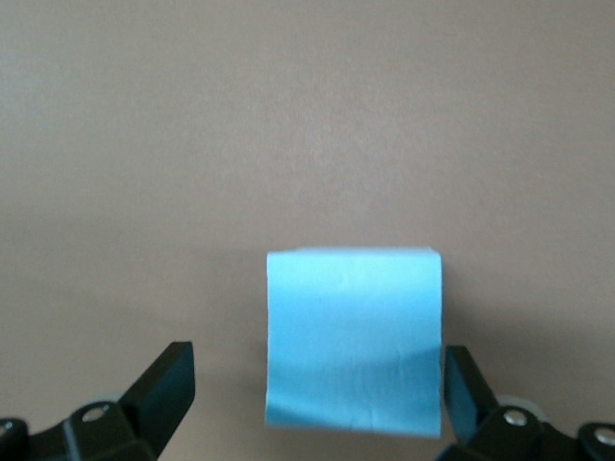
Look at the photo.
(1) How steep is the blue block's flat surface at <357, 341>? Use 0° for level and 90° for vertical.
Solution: 2°.
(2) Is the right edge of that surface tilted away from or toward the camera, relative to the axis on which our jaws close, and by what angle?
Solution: Toward by 8°.
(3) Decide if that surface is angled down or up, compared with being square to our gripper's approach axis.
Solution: Up.
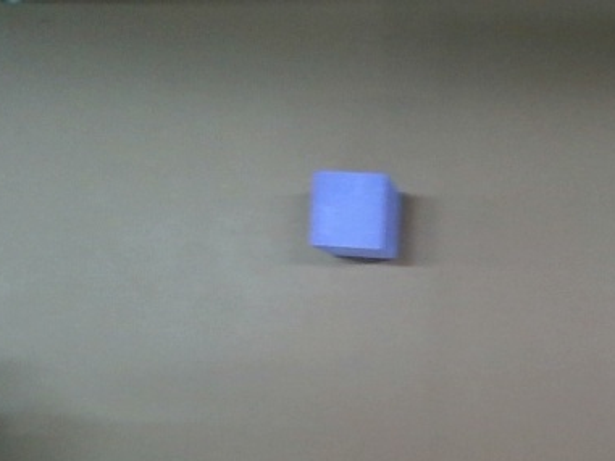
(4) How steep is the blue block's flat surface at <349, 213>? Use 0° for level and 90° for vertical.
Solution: 2°.
